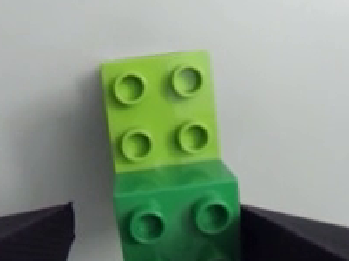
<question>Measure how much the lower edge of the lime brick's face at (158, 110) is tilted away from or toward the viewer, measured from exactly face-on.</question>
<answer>Away from the viewer by 4 degrees</answer>
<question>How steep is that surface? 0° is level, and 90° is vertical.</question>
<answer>4 degrees</answer>
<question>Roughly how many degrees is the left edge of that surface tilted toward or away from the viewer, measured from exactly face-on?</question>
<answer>Toward the viewer by 6 degrees</answer>
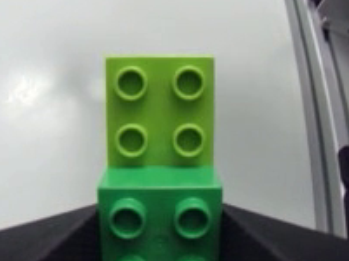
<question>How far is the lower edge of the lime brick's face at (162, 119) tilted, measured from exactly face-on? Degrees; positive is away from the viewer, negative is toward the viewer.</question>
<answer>-9</answer>
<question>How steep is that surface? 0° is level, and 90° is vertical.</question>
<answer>28 degrees</answer>
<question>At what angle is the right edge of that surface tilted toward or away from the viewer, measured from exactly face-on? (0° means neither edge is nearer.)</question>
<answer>0 degrees</answer>
